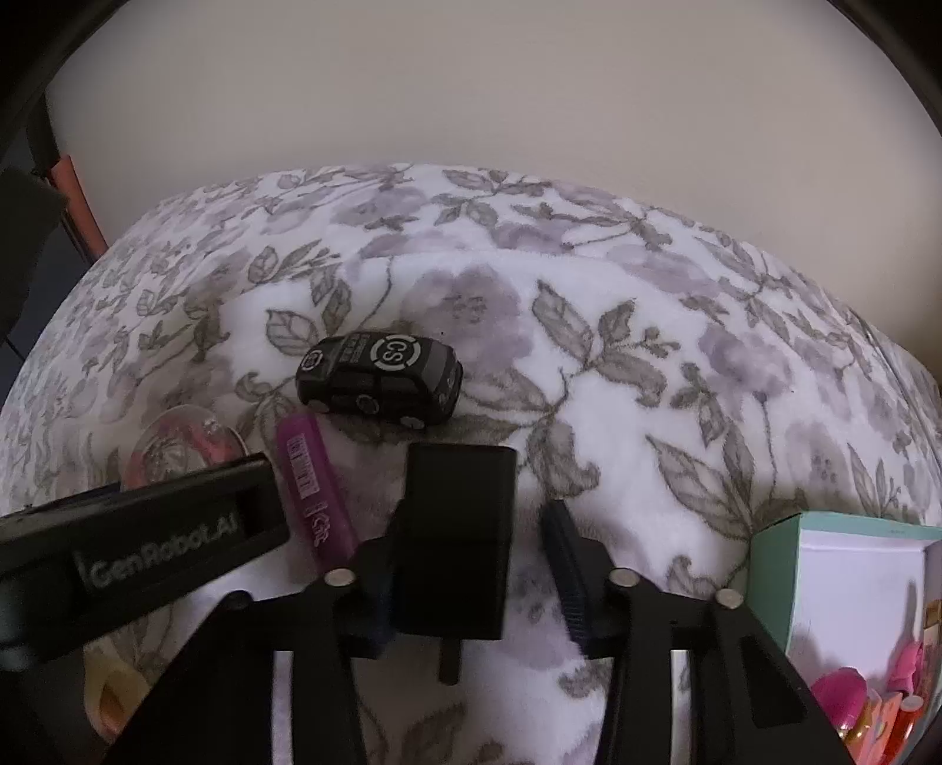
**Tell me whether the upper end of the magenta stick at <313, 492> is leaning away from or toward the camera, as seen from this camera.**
Away.

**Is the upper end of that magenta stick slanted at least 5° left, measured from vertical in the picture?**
Yep.

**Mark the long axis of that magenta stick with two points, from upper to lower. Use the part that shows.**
<290, 416> and <341, 566>

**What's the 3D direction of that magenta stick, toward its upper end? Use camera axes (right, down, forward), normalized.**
x=-0.48, y=-0.70, z=0.52

